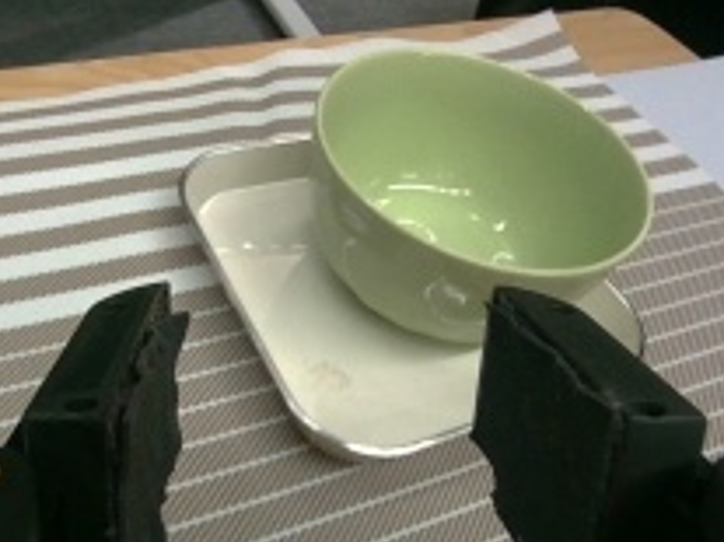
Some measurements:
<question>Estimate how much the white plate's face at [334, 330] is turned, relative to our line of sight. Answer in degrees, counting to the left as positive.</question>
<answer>-16</answer>
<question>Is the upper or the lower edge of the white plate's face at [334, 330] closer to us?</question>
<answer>The lower edge</answer>
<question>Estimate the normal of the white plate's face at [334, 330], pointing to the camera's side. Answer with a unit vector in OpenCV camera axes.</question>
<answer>(0.24, -0.68, -0.69)</answer>
